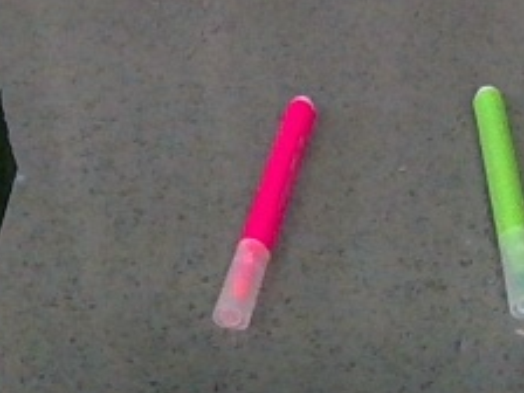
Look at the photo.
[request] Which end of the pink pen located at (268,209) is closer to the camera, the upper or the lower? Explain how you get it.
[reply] Ends: upper (305,97); lower (228,329)
Axis, lower to upper (right, down, forward): (0.26, -0.72, 0.64)
Result: lower
